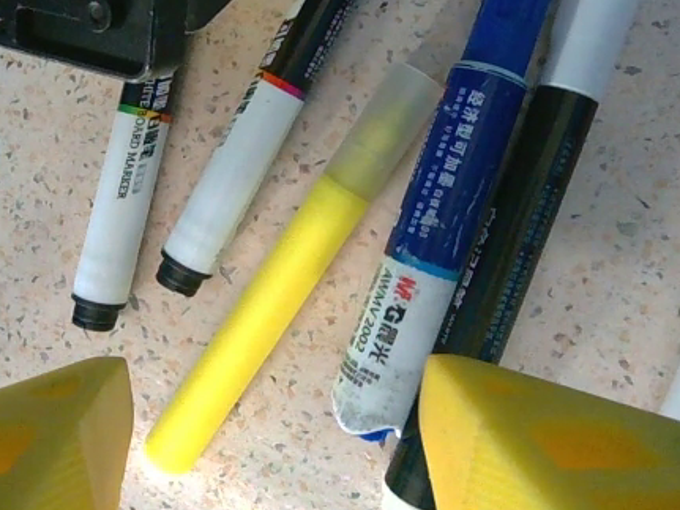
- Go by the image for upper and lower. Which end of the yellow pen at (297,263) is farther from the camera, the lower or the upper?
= The lower end.
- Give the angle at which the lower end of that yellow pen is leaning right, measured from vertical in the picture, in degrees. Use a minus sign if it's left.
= -34
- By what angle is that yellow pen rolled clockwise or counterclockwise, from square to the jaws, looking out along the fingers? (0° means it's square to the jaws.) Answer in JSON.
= {"direction": "clockwise", "degrees": 35}
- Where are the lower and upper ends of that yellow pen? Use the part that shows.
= (158,467) and (425,73)
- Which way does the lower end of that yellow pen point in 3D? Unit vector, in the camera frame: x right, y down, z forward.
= (-0.56, 0.81, 0.18)
